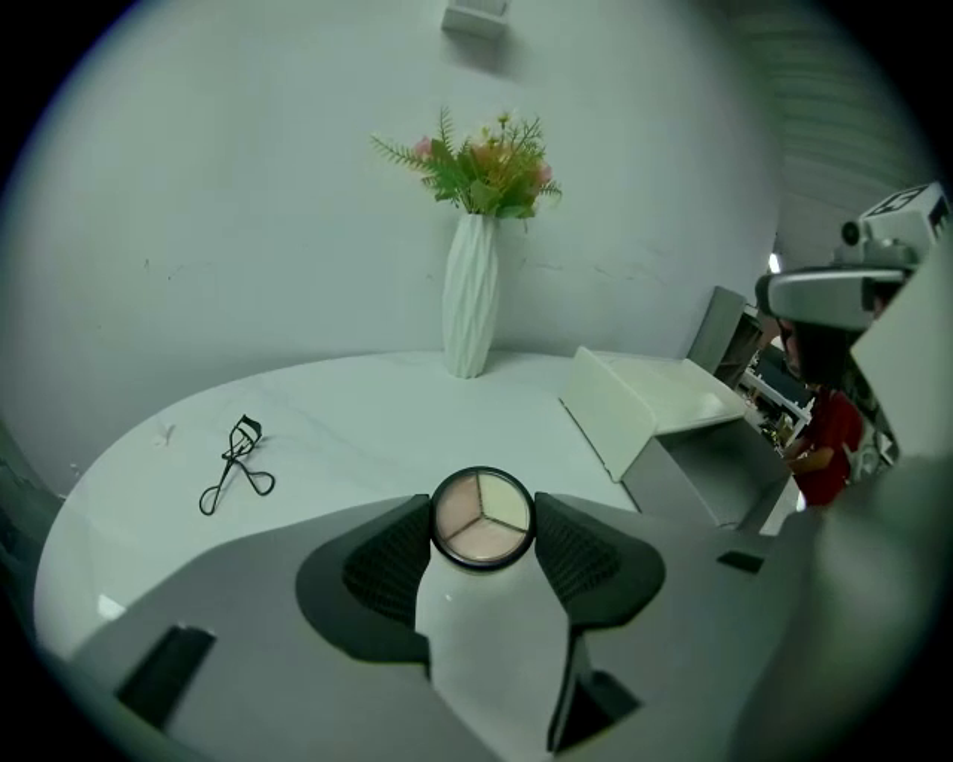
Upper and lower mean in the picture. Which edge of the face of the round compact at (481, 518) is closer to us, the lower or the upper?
lower
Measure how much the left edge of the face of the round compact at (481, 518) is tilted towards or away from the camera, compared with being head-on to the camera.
towards by 2 degrees
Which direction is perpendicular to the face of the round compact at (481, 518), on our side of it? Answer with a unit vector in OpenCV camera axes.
[0.01, -0.76, -0.65]
